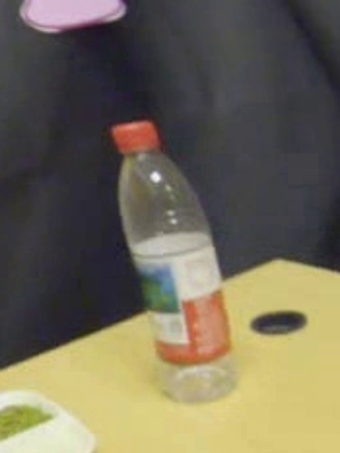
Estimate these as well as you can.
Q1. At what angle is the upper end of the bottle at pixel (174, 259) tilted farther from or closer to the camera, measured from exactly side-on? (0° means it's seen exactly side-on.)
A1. 6° closer.

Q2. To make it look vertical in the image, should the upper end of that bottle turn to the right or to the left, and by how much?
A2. Turn it 14° right.

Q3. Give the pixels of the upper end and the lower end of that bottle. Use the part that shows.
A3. (129, 121) and (199, 402)

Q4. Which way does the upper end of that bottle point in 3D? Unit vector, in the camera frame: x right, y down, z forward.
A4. (-0.20, -0.98, -0.04)

